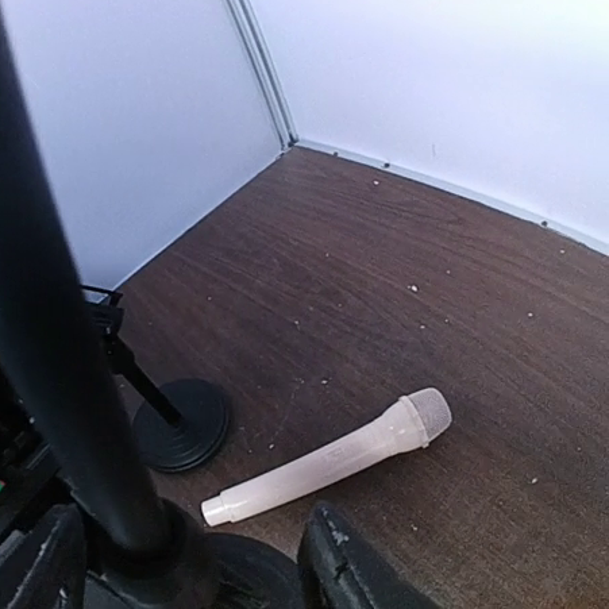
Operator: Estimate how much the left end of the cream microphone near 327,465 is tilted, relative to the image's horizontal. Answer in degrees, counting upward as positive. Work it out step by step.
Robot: Ends: left 203,517; right 445,402
Result: -25
